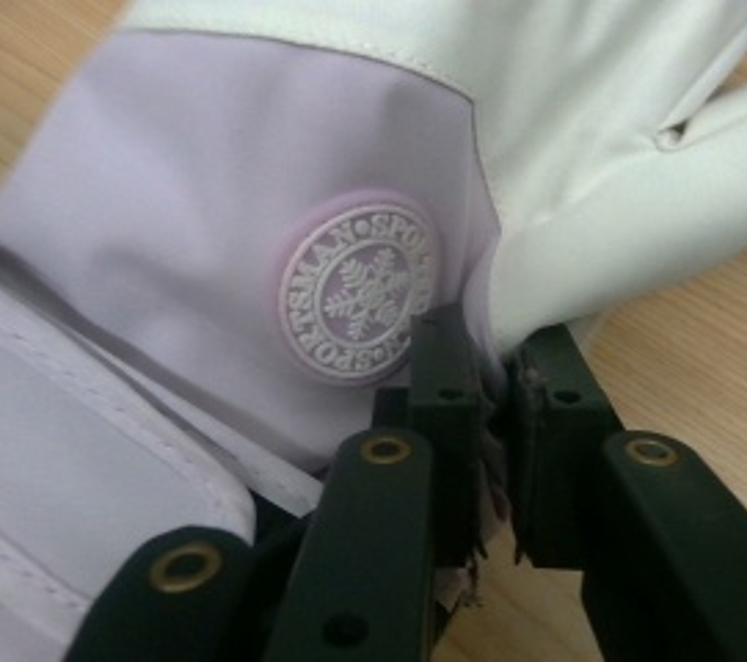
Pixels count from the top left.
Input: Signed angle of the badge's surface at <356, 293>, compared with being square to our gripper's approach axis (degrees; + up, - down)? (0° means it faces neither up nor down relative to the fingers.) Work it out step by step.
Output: Normal (right, down, forward): x=0.40, y=0.48, z=-0.78
Fingers: x=0.07, y=-0.31, z=0.95
Result: -15
